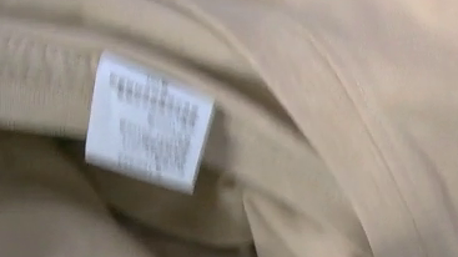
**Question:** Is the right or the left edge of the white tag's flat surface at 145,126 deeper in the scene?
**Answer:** The left edge.

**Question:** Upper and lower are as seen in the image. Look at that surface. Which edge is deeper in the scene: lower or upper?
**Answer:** The lower edge.

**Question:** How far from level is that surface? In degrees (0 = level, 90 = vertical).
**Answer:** 32 degrees.

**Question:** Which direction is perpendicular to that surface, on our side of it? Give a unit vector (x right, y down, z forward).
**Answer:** x=-0.13, y=0.29, z=-0.95

